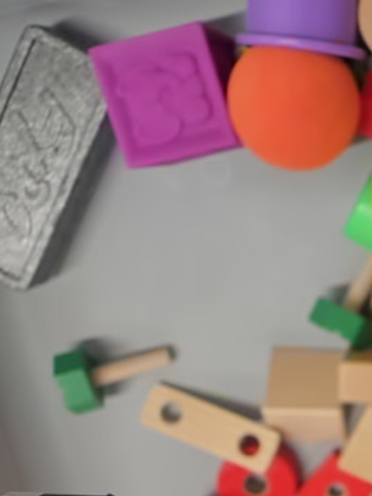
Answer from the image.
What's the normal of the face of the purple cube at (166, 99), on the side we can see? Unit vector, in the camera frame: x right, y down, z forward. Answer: [-0.29, 0.07, -0.95]
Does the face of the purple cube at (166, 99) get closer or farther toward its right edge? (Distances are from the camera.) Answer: closer
